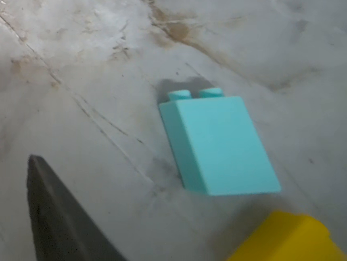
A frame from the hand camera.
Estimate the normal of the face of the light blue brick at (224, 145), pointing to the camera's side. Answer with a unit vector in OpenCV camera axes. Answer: x=0.54, y=-0.11, z=-0.84
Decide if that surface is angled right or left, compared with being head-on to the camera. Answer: Right
